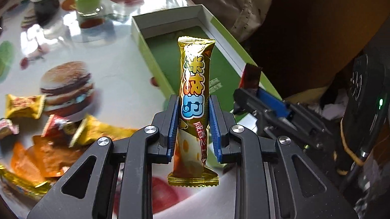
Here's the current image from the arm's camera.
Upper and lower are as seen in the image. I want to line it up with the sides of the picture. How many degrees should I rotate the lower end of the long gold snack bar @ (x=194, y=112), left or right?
turn it right by 4°
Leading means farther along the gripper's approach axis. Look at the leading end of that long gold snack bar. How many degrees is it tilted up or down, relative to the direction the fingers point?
up by 48°
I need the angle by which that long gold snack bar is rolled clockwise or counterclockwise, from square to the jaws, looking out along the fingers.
clockwise by 5°
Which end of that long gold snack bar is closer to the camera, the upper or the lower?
the lower end
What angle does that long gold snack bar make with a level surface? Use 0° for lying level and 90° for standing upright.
11°
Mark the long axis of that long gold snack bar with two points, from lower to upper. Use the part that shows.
(x=188, y=186) and (x=198, y=36)
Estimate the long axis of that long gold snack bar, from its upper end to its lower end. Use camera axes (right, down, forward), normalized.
[-0.06, 0.99, -0.15]
